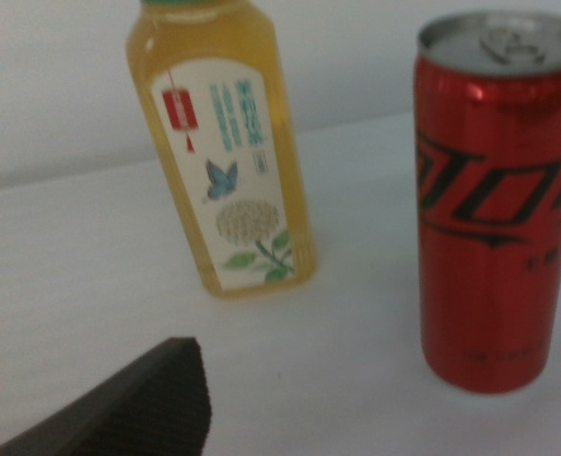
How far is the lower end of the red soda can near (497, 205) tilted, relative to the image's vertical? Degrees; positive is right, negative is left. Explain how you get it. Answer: Ends: lower (486, 392); upper (509, 11)
Result: -3
